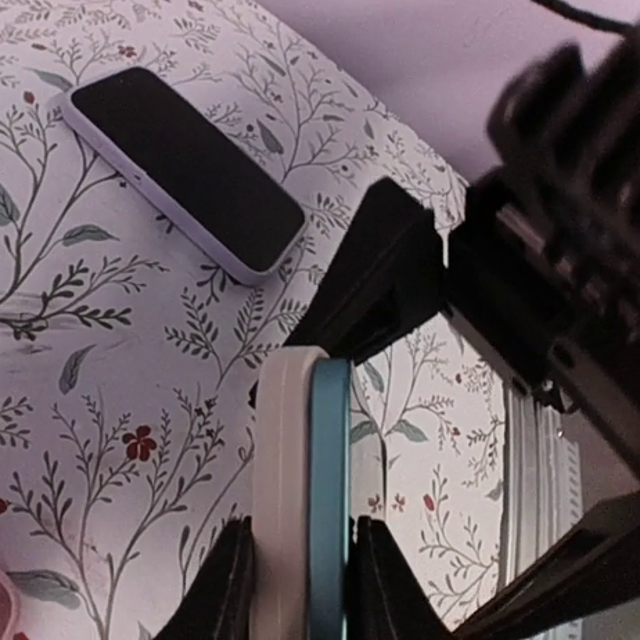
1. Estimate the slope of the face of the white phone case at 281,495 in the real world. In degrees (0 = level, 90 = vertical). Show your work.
Normal (right, down, forward): (-0.18, -0.38, -0.91)
Up: (0.61, -0.43, -0.67)
Result: 49 degrees
